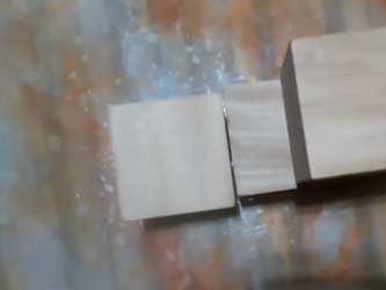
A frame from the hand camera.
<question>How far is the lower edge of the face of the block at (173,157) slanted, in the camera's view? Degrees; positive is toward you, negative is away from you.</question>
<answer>5</answer>
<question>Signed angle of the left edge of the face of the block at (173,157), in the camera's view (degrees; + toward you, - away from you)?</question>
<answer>-8</answer>
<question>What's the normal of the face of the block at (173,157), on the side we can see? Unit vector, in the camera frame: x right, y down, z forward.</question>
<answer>x=-0.10, y=-0.11, z=-0.99</answer>
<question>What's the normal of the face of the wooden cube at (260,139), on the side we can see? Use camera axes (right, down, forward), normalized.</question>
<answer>x=-0.09, y=-0.11, z=-0.99</answer>
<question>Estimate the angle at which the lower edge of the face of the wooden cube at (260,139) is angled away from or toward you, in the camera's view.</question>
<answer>7° toward.</answer>
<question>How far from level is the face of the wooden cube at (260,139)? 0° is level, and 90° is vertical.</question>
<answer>1°.</answer>
